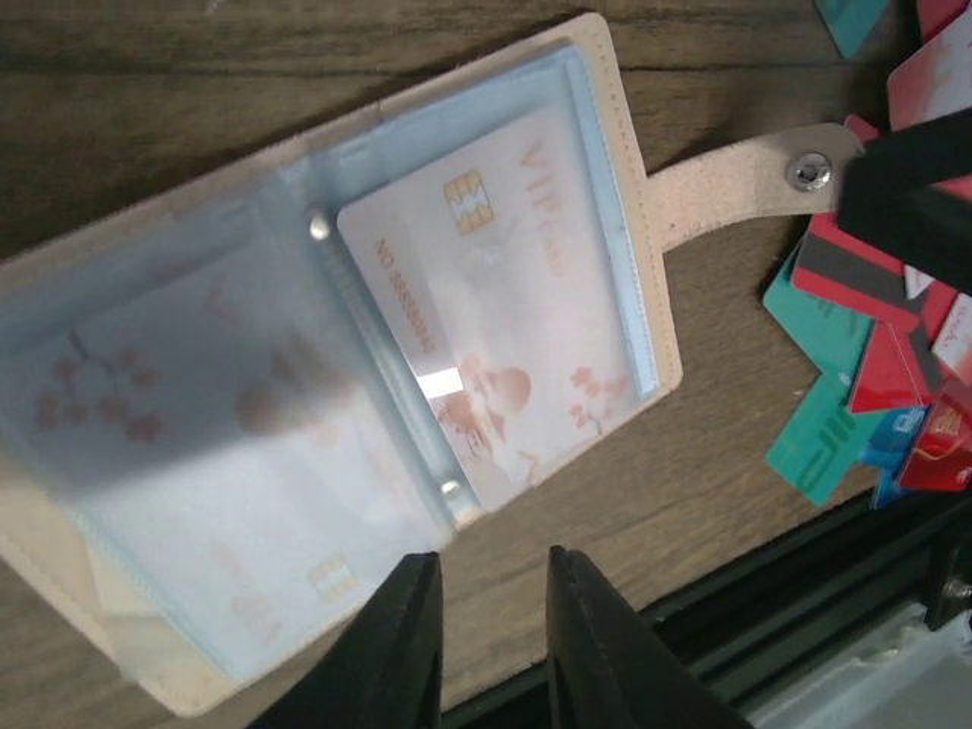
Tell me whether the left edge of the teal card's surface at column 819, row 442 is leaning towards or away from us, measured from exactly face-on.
Towards.

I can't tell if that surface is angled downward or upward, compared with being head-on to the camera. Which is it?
Down.

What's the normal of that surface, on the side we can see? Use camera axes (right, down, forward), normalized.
(0.43, 0.31, -0.85)

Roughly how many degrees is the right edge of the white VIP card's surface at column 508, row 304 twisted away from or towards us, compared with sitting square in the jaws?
28° away.

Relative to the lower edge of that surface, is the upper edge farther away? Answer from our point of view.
No.

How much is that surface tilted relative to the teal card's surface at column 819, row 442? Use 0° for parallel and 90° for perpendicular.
2°.

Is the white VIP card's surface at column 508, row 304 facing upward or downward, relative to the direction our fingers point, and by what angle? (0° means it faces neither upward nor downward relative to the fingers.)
5° up.

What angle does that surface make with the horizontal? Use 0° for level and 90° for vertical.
4°.

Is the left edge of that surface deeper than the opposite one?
No.

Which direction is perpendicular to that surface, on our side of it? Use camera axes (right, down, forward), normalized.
(0.47, 0.29, -0.84)

